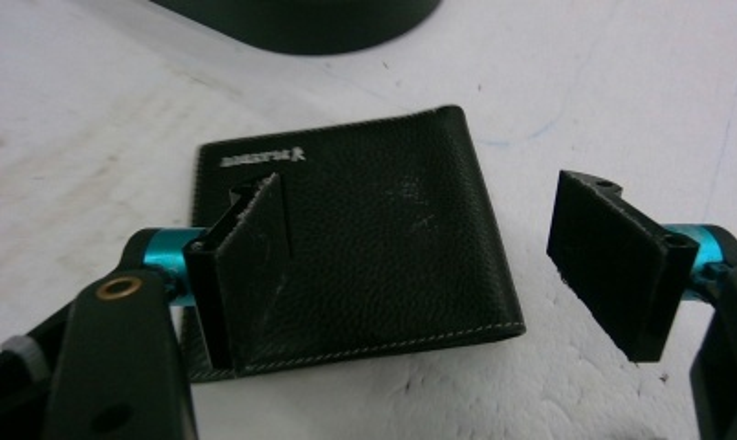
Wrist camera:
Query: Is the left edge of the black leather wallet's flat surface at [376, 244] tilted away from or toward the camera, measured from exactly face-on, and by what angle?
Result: Away by 4 degrees.
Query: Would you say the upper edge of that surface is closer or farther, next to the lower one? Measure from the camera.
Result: Farther.
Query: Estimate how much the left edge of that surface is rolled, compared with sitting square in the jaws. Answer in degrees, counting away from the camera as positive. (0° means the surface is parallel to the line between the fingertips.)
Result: 3
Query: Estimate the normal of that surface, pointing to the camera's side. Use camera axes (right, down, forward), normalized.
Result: (-0.09, -0.47, -0.88)
